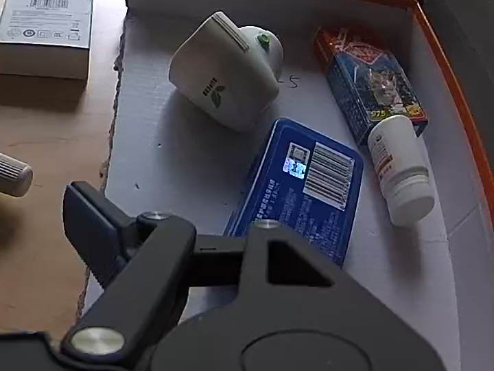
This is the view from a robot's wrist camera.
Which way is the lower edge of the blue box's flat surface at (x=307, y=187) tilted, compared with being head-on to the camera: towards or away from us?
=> towards
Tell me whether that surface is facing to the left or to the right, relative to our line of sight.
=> right
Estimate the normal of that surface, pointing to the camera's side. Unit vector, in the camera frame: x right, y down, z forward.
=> x=0.31, y=-0.56, z=-0.77
